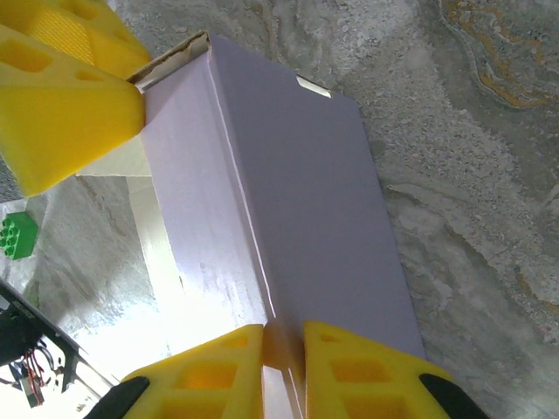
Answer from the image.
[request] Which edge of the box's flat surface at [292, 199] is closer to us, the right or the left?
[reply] left
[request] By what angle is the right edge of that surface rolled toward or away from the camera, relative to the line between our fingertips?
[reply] 56° away
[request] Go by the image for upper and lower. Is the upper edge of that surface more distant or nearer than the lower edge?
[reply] more distant
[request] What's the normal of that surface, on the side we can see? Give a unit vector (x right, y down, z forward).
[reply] x=0.82, y=-0.23, z=-0.52
